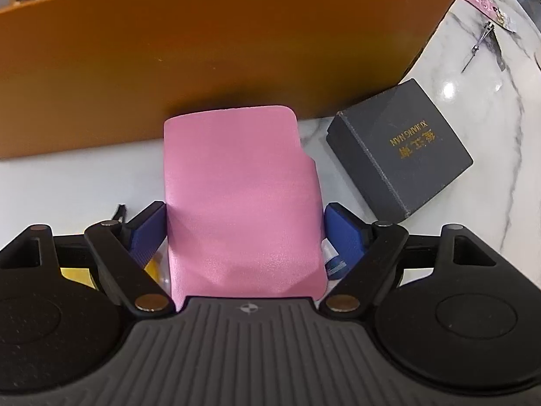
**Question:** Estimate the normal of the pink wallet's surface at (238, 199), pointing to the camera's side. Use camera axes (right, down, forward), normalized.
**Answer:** x=0.05, y=-0.34, z=-0.94

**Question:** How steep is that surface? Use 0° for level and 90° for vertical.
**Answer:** 7 degrees

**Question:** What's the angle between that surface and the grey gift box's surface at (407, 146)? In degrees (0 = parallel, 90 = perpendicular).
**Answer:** 7 degrees

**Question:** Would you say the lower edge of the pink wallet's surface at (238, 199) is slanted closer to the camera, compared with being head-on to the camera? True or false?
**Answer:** True

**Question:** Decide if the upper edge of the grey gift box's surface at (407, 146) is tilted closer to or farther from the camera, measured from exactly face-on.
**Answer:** Farther

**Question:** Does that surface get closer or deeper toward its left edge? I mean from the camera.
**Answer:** Closer

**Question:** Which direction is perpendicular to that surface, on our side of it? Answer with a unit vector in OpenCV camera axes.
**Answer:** x=0.15, y=-0.27, z=-0.95

